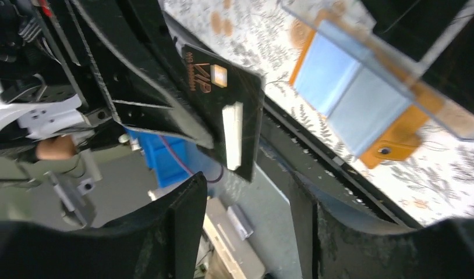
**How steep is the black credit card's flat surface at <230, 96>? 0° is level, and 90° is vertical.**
15°.

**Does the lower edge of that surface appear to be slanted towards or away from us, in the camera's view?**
Away from us.

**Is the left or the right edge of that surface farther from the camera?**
The left edge.

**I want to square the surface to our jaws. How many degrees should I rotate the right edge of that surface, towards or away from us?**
Turn it 39° away from us.

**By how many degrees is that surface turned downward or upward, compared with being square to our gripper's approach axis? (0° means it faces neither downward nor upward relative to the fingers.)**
14° upward.

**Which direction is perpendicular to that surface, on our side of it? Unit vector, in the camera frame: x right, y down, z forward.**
[-0.66, 0.45, -0.60]

